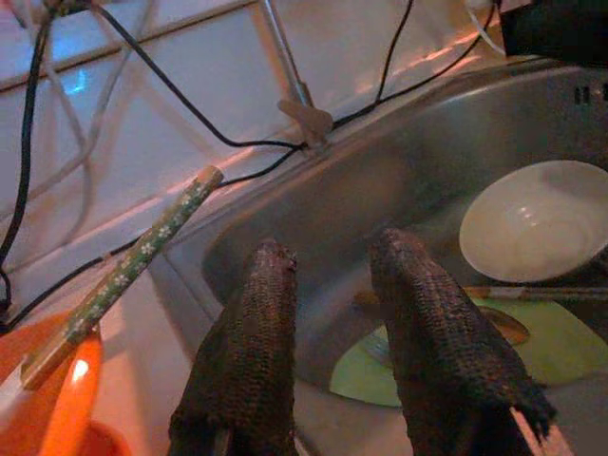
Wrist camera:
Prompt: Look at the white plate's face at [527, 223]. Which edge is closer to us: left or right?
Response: the right edge

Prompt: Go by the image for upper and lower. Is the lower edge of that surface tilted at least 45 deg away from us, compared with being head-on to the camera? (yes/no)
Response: no

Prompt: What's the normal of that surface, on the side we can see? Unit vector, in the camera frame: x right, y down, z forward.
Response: x=-0.70, y=-0.49, z=-0.52

